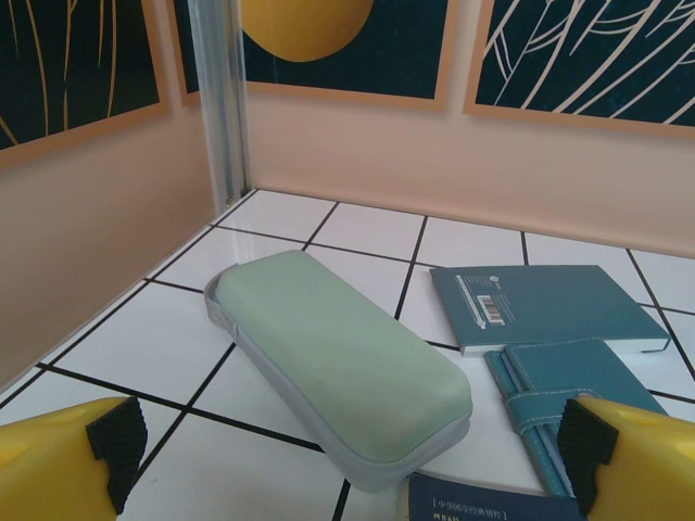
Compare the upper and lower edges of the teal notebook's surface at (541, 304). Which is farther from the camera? upper
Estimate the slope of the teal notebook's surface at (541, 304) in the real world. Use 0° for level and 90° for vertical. 1°
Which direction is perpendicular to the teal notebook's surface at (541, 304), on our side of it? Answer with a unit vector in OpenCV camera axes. [0.02, -0.85, -0.53]
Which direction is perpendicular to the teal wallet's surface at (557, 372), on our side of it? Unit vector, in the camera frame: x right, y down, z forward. [0.01, -0.88, -0.48]
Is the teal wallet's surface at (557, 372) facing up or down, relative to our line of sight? up
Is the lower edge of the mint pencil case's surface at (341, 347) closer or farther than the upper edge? closer
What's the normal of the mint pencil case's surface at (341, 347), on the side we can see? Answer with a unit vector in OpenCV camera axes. [0.08, -0.85, -0.53]
